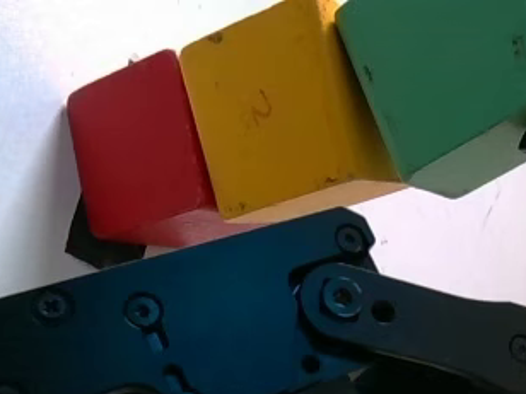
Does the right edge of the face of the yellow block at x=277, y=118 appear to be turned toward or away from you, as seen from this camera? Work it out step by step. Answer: Normal (right, down, forward): [-0.58, 0.00, -0.82]
Result: toward me
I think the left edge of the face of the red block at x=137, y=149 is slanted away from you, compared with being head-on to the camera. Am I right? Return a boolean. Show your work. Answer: Normal (right, down, forward): [-0.55, -0.11, -0.83]
Result: true
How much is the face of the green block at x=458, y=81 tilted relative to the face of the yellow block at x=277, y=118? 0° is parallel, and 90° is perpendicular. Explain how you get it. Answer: Normal (right, down, forward): [-0.40, 0.04, -0.92]
Other normal: [-0.58, 0.00, -0.82]
Result: 12°
